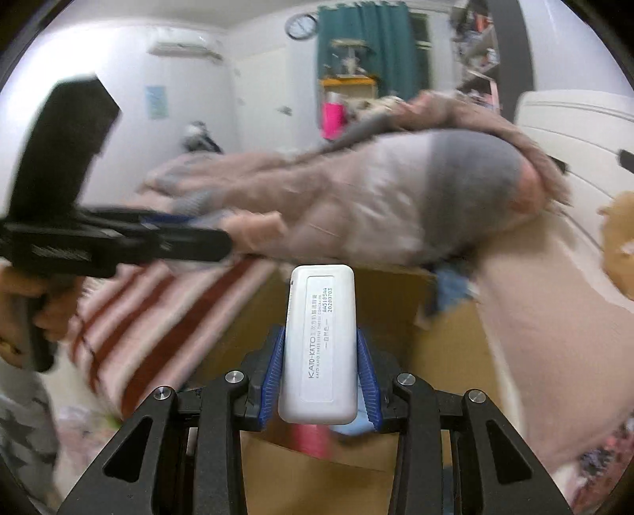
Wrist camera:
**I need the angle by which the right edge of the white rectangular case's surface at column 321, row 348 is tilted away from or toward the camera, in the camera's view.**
Toward the camera by 3°

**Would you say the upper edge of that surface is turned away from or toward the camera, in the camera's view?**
Away from the camera

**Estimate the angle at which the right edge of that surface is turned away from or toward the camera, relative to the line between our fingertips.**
Toward the camera by 4°

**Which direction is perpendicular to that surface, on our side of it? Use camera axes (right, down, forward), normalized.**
[-0.06, -0.61, -0.79]

